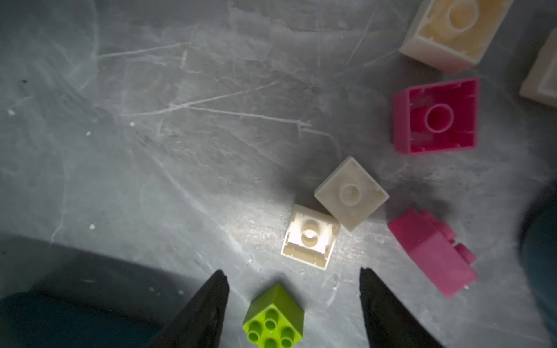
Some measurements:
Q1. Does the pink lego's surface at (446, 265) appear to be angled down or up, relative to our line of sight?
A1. down

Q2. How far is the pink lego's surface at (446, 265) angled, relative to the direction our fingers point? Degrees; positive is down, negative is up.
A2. -16

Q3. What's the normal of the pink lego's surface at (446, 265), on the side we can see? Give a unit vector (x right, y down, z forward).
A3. [-0.20, 0.21, -0.96]

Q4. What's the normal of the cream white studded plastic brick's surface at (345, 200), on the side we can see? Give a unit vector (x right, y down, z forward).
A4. [-0.22, 0.04, -0.98]

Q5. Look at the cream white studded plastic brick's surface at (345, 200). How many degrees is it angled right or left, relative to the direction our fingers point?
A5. left by 11°

